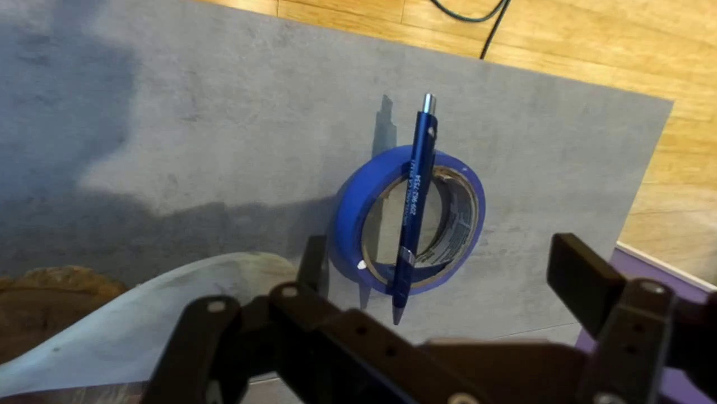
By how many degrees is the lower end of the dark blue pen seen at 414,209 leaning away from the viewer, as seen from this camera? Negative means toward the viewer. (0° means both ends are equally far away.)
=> 22
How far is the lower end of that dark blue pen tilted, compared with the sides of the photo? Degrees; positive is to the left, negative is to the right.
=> 9
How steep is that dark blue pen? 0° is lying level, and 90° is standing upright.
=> 2 deg
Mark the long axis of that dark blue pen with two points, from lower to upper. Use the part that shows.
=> 396,324 and 431,94
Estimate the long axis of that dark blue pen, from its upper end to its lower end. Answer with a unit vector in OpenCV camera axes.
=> x=-0.10, y=0.94, z=0.34
